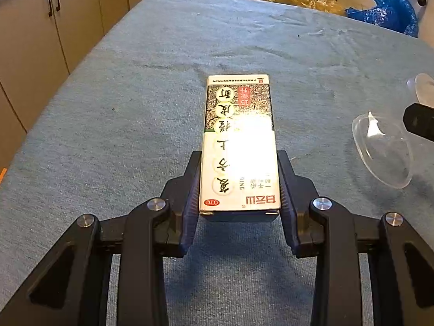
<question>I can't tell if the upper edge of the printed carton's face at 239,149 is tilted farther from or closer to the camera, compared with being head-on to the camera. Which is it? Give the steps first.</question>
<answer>Normal (right, down, forward): (-0.11, -0.37, -0.92)
Result: Farther.</answer>
